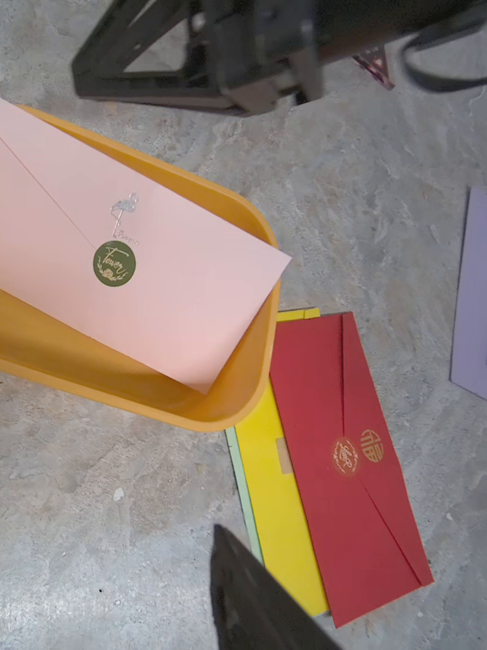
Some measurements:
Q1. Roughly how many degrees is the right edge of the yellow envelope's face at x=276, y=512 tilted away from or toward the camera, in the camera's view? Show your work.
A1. Normal (right, down, forward): (0.57, -0.20, -0.80)
Result: 38° away.

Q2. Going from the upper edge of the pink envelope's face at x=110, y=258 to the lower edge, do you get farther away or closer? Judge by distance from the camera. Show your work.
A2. Normal (right, down, forward): (0.28, 0.32, -0.91)
Result: Farther away.

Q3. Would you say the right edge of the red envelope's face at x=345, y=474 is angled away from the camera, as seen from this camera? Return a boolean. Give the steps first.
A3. Normal (right, down, forward): (0.58, -0.22, -0.78)
Result: True

